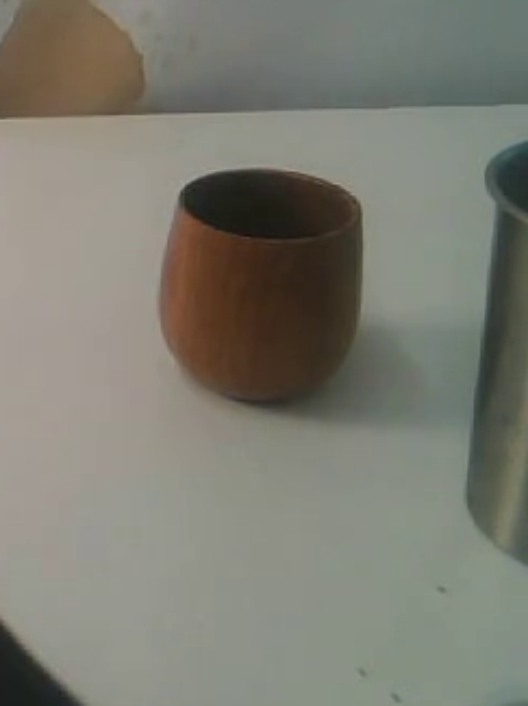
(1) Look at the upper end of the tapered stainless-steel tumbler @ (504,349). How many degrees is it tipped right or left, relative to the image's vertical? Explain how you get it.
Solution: Ends: upper (515,144); lower (493,557)
Result: right by 3 deg
